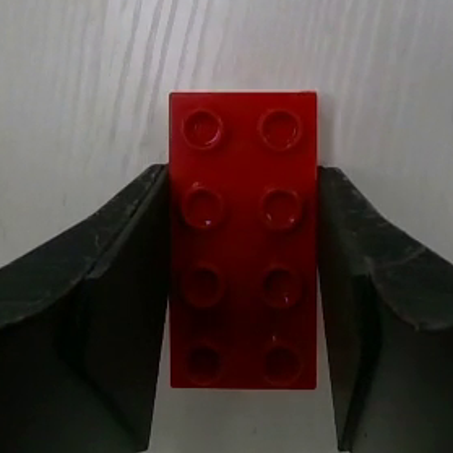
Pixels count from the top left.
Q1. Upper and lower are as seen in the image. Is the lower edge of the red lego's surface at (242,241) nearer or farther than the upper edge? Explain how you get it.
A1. Normal (right, down, forward): [-0.10, 0.13, -0.99]
Result: Farther

